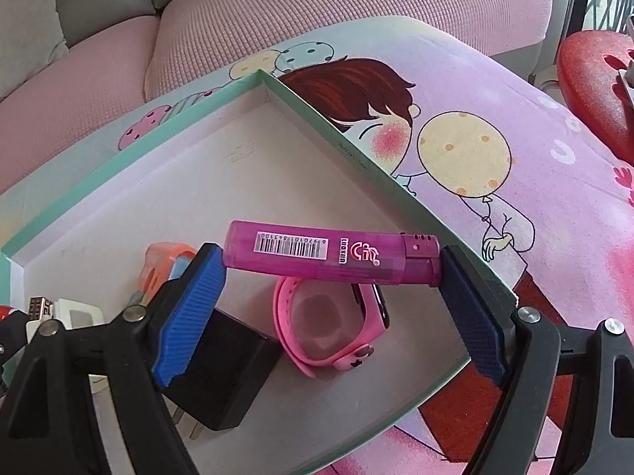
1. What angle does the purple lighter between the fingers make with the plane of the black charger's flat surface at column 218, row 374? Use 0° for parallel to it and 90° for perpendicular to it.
10°
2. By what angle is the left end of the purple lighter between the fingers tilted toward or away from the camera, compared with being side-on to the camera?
2° away
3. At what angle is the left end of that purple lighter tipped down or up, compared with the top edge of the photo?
5° up
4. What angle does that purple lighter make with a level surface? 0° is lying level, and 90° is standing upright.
10°
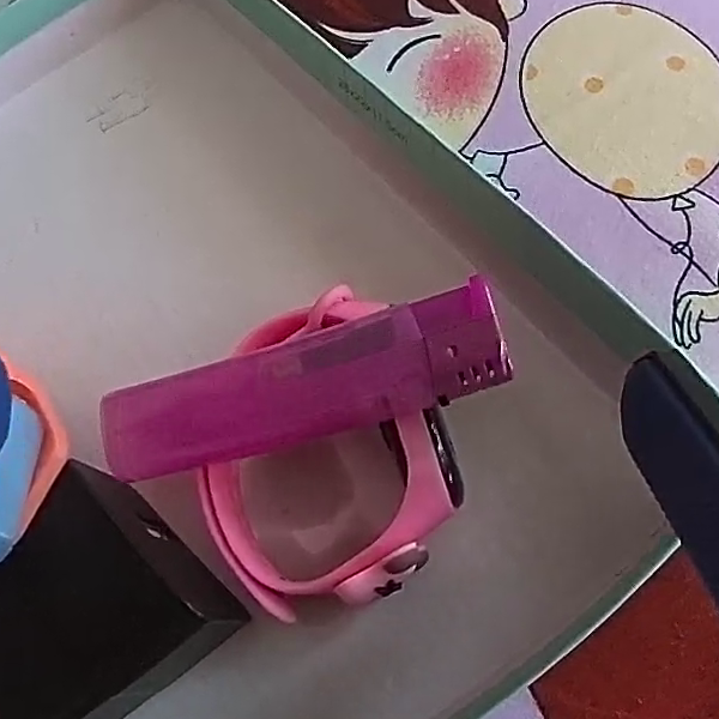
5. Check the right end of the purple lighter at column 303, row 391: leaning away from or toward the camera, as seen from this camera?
toward
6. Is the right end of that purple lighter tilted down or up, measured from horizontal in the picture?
up
